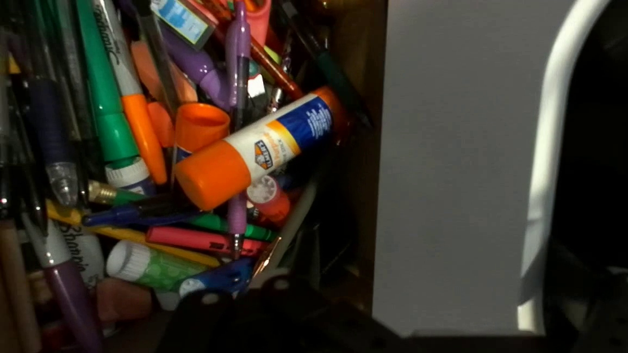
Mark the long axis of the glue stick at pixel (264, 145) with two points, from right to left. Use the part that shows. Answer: (339, 101) and (185, 193)
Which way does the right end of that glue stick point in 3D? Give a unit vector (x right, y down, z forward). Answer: [0.72, -0.51, 0.47]
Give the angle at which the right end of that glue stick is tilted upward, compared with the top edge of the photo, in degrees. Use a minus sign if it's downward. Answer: 31
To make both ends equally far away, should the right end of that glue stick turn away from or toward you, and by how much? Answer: Turn it 26 degrees toward me.
